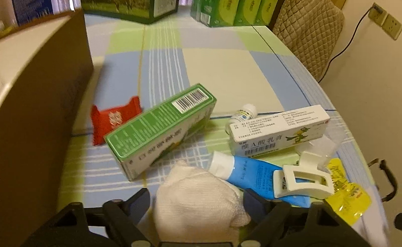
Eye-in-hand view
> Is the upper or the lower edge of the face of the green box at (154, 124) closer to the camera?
lower
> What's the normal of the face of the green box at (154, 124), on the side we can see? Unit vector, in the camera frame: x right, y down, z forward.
[0.22, -0.54, -0.81]
